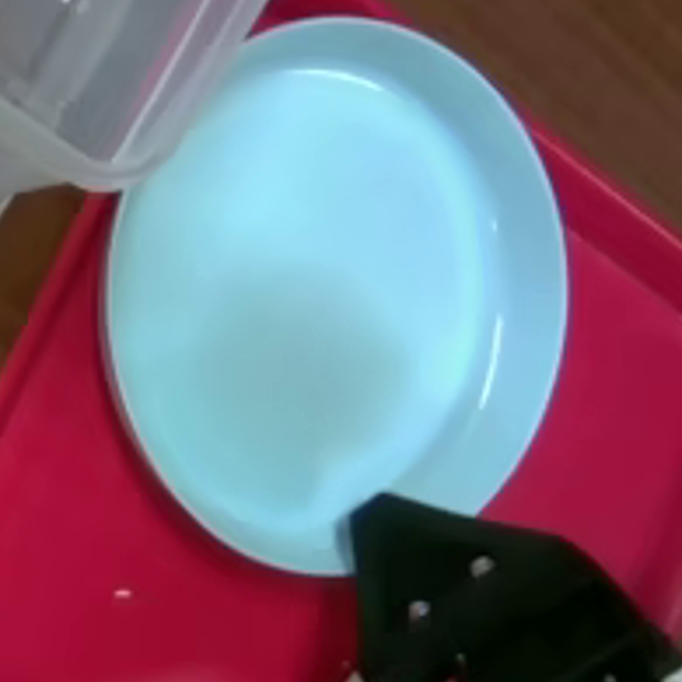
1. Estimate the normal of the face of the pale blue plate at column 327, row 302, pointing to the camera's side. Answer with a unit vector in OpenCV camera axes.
x=0.66, y=-0.02, z=-0.75
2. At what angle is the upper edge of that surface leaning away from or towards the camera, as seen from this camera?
4 deg away
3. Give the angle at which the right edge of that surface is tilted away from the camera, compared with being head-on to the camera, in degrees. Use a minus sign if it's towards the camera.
41
